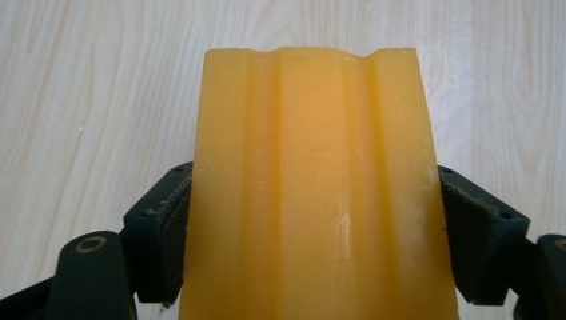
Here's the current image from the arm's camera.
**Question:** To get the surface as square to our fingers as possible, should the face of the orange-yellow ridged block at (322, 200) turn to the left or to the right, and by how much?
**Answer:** Turn it right by 1 degree

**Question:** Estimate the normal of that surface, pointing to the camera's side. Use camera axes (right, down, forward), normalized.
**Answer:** (-0.01, -0.22, -0.97)

